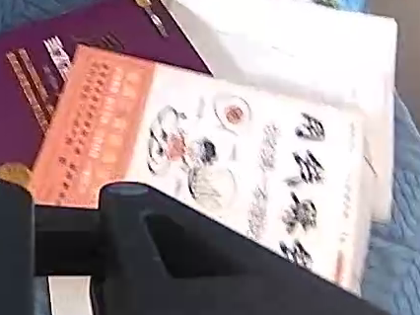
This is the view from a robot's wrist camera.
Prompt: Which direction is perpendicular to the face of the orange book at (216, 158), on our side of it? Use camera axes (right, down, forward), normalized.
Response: x=0.23, y=-0.51, z=-0.83

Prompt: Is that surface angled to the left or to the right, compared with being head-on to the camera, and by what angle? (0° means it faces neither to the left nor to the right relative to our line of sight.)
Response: To the right by 16 degrees

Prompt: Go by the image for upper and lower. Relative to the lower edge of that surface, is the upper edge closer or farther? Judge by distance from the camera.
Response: Farther

